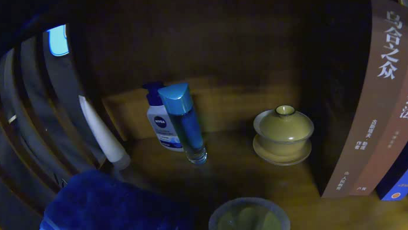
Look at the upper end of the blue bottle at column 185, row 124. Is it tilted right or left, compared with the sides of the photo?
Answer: Left.
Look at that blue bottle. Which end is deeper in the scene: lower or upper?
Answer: Lower.
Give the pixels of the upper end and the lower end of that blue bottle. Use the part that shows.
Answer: column 172, row 84 and column 201, row 163
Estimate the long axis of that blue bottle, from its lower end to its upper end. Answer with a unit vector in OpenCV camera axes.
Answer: [-0.20, -0.82, -0.54]
